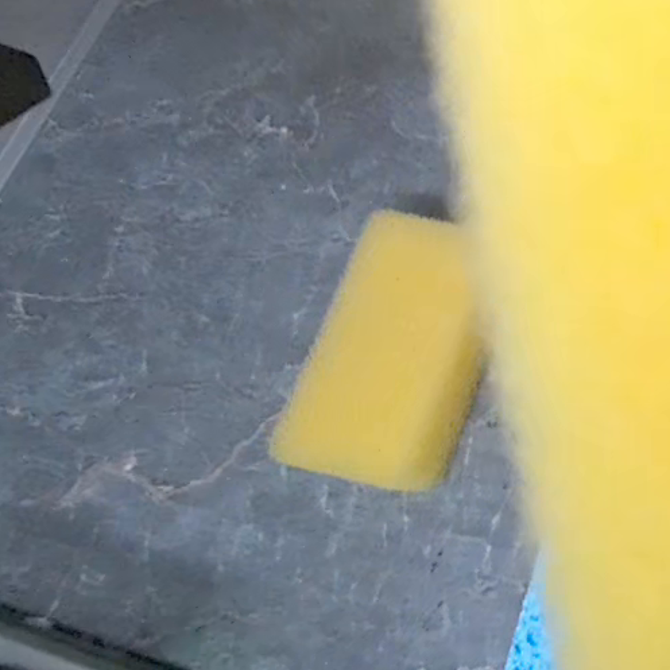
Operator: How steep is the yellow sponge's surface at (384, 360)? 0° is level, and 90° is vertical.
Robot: 2°.
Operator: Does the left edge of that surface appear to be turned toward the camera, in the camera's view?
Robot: Nope.
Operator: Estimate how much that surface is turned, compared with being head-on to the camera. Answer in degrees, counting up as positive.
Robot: 15
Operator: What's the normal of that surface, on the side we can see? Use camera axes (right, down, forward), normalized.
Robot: (-0.63, -0.23, -0.74)
